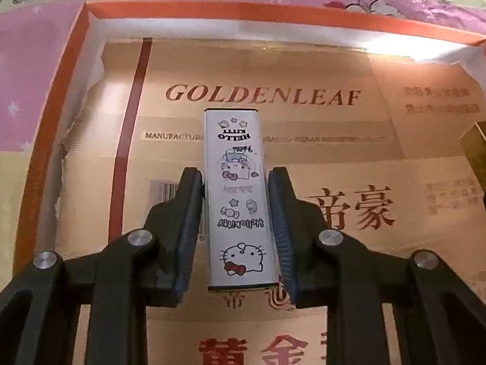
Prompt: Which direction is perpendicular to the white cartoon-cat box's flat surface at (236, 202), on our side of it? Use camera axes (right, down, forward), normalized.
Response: x=0.10, y=-0.34, z=-0.94

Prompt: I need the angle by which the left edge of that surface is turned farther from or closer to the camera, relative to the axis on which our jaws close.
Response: 4° closer.

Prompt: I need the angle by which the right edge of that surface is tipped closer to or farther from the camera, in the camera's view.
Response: 5° farther.

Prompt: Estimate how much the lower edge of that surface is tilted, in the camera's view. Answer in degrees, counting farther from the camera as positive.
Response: -16

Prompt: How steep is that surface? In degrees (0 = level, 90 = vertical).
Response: 1°.

